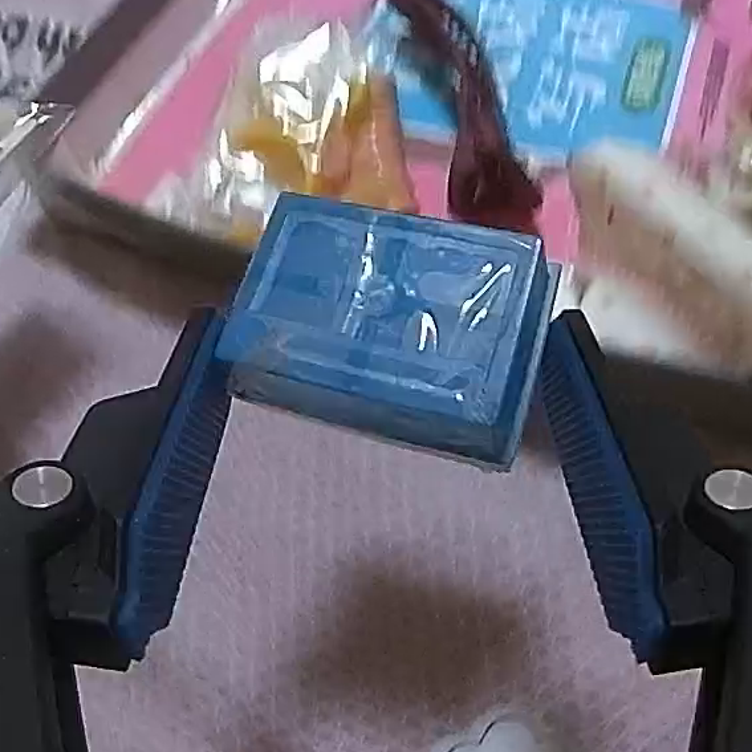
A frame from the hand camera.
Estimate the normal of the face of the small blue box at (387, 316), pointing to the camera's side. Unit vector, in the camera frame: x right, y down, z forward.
(-0.24, -0.31, -0.92)
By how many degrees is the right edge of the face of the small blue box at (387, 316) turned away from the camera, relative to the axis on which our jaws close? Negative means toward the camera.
-13
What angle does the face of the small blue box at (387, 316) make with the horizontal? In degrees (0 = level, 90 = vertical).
8°
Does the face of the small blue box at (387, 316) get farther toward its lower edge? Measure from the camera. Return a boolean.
False
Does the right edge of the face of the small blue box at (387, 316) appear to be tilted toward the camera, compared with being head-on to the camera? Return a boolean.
True
